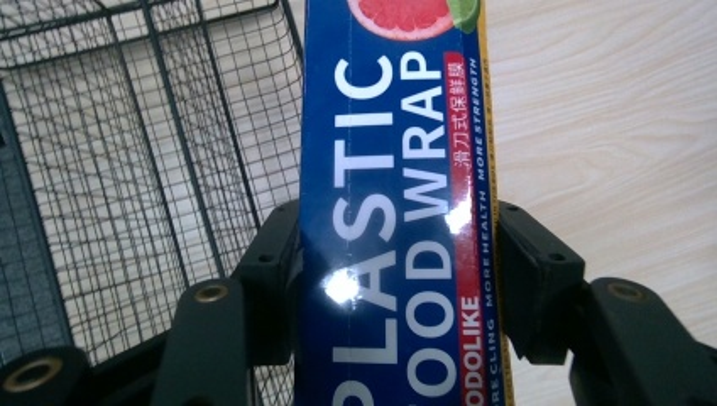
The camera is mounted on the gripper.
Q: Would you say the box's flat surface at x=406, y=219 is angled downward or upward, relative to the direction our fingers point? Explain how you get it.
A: Normal (right, down, forward): (-0.10, -0.19, -0.98)
Fingers: (0.00, -0.30, 0.95)
Result: up
